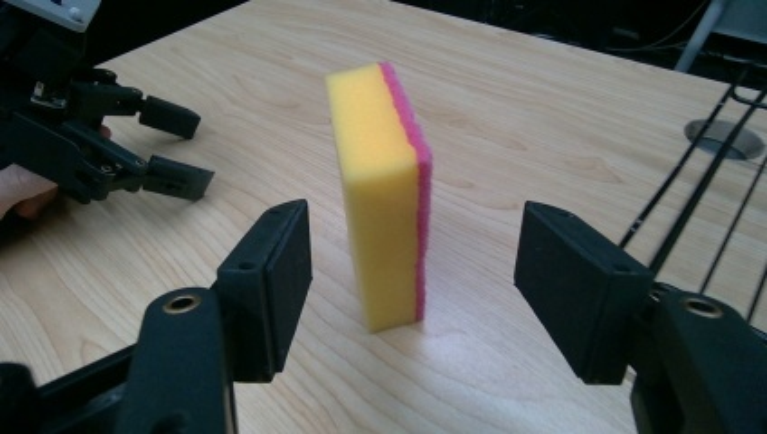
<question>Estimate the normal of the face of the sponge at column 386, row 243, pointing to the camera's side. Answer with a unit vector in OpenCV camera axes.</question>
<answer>x=0.17, y=0.73, z=-0.66</answer>
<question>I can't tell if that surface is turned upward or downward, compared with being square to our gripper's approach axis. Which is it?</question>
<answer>downward</answer>
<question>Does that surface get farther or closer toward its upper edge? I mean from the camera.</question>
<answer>closer</answer>
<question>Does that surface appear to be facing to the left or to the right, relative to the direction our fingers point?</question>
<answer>to the right</answer>
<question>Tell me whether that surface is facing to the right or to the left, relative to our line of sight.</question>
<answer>to the right</answer>
